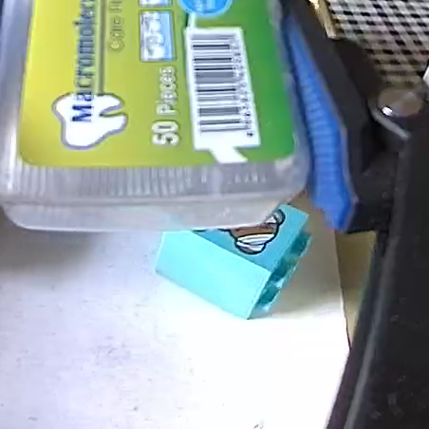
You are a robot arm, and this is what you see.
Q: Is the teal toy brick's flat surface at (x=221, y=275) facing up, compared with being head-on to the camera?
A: no
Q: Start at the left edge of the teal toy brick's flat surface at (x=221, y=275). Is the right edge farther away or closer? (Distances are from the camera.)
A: closer
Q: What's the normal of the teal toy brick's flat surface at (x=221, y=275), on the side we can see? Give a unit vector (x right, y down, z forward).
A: (-0.47, 0.57, -0.67)
